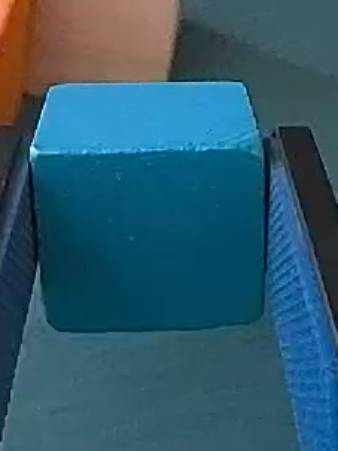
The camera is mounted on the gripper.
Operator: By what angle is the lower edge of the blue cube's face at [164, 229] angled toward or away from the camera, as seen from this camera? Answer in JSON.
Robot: {"direction": "away", "degrees": 31}
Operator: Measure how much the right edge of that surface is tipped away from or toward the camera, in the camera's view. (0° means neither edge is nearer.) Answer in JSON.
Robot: {"direction": "away", "degrees": 2}
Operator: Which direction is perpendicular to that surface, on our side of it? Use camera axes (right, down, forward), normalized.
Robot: (0.03, 0.51, -0.86)
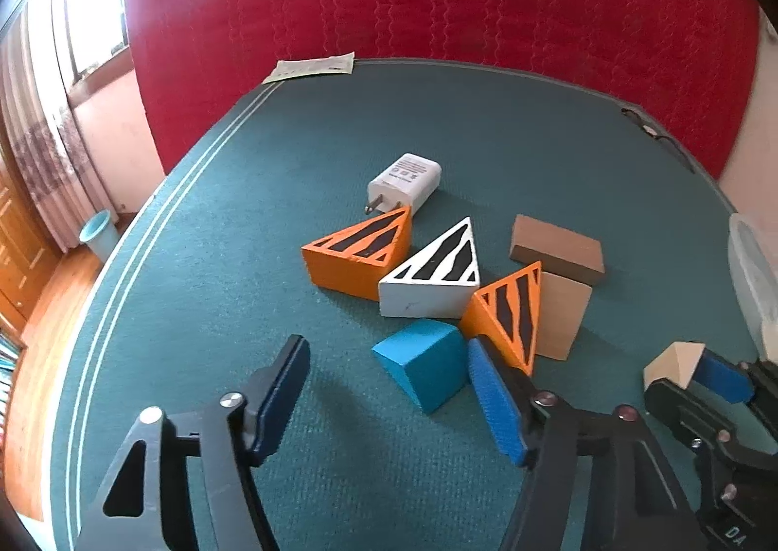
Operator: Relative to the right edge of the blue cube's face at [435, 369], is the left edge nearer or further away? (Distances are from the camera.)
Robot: nearer
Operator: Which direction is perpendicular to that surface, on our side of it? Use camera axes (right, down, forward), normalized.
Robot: (0.45, 0.05, -0.89)
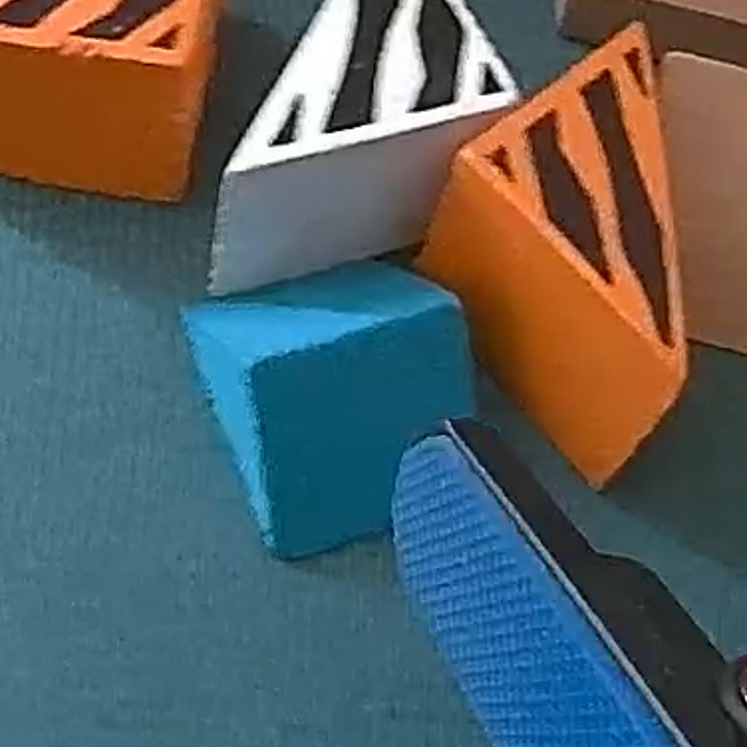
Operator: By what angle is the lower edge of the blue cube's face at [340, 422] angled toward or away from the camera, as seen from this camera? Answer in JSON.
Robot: {"direction": "away", "degrees": 17}
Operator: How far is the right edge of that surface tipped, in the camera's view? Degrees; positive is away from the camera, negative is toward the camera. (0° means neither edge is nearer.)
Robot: 22
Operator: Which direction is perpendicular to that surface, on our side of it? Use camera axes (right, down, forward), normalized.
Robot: (0.39, 0.24, -0.89)
